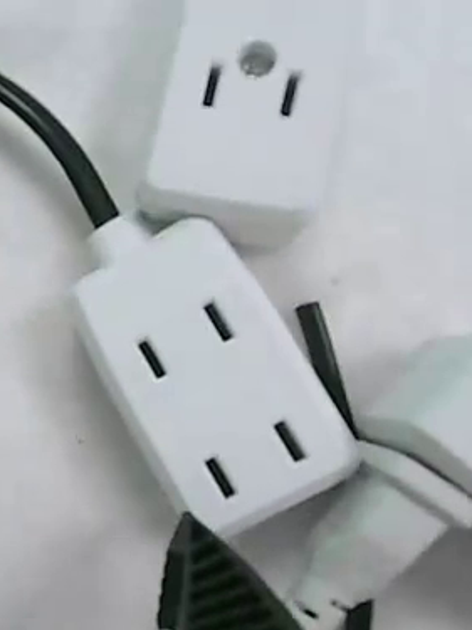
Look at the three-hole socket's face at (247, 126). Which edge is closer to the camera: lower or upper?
lower

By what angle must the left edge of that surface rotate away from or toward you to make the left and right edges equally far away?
turn it 8 deg away from me

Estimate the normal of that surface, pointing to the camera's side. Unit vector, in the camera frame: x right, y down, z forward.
(0.13, -0.10, -0.99)

